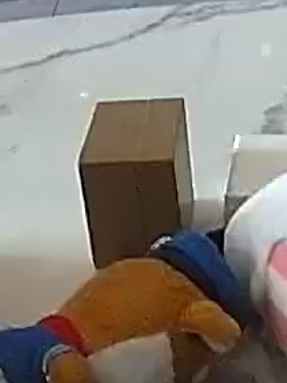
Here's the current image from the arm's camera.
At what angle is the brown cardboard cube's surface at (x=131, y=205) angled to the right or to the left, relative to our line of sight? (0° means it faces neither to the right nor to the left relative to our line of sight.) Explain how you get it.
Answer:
Normal (right, down, forward): x=-0.10, y=0.51, z=-0.85
Result: 7 deg left.
